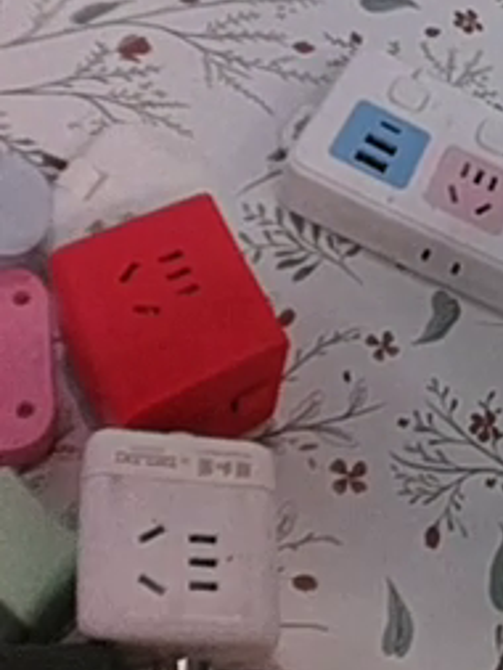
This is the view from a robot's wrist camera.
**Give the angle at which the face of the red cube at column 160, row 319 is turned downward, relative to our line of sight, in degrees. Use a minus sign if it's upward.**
-29

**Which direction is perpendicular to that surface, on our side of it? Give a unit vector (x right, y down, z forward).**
[0.09, -0.47, -0.88]

